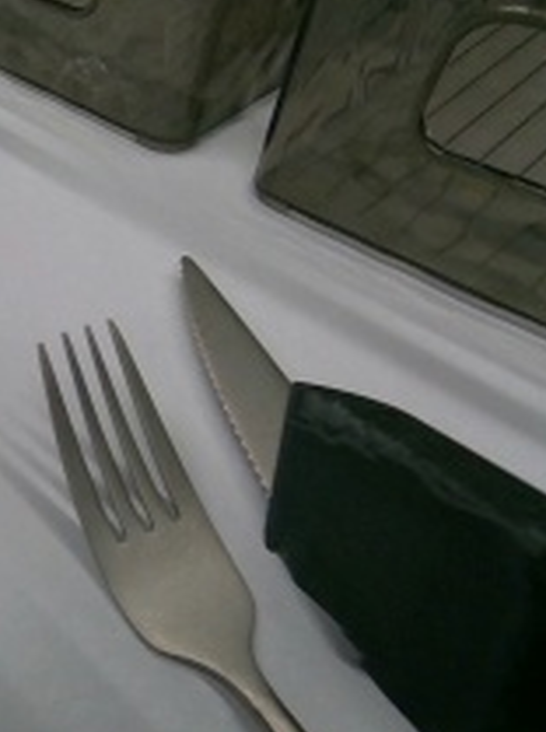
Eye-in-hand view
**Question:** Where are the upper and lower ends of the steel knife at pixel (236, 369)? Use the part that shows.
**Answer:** (187, 256) and (287, 489)

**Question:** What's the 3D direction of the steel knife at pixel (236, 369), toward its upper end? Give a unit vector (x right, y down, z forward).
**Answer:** (-0.32, -0.75, 0.57)

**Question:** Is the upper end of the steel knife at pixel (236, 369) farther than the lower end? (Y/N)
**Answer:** Y

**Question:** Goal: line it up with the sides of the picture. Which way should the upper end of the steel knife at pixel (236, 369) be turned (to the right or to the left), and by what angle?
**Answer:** turn it 23° right

